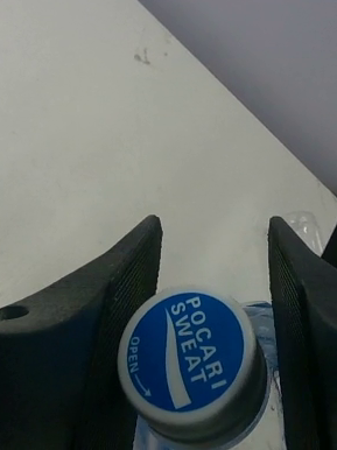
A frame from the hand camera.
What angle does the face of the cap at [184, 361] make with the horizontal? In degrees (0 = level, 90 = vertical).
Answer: 38°
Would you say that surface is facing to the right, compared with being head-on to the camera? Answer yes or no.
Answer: No
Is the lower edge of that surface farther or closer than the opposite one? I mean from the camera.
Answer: Closer
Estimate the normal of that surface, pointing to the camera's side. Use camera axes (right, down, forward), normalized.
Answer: [-0.17, -0.53, -0.83]
